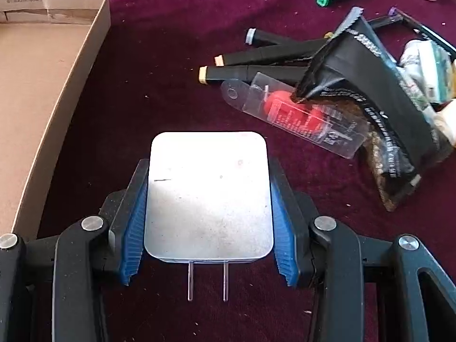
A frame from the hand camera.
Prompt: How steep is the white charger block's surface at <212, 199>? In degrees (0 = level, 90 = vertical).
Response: 8 deg.

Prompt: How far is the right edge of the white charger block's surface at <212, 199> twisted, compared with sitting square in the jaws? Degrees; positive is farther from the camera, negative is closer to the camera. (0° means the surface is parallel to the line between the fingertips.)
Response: -1

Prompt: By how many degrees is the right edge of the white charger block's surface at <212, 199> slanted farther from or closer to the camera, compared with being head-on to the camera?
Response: 1 deg farther.

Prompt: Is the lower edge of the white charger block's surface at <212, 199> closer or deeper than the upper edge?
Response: Closer.

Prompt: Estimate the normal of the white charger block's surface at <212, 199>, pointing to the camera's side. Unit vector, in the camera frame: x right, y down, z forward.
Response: [0.07, -0.31, -0.95]

